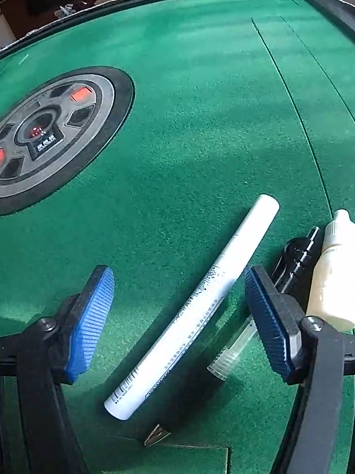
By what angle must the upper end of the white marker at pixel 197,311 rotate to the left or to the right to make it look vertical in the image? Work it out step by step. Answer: Ends: upper 272,197; lower 112,415
Result: turn it to the left by 36 deg
